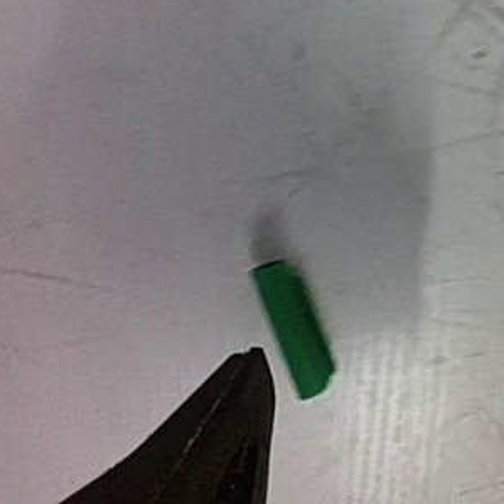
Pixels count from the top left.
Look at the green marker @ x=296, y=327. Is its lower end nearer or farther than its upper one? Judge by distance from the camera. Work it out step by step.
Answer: Ends: lower x=323, y=394; upper x=272, y=260
Axis, upper to lower (right, down, forward): x=0.31, y=0.94, z=0.11
Result: farther
